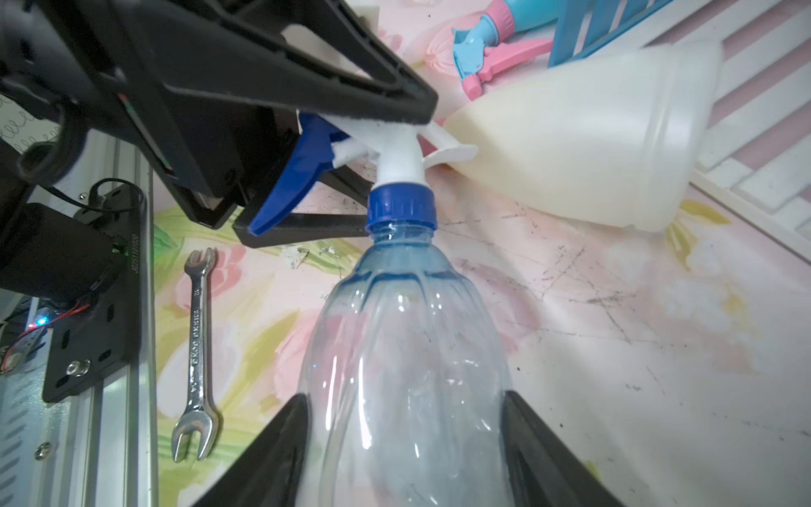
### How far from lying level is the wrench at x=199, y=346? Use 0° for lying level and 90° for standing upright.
0°.

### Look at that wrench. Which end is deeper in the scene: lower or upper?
Upper.

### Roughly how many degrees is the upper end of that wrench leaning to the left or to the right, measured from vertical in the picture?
1° right.

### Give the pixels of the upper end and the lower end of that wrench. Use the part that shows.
x=201, y=248 and x=196, y=461

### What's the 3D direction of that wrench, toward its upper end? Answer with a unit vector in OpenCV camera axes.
x=-0.34, y=-0.81, z=0.48

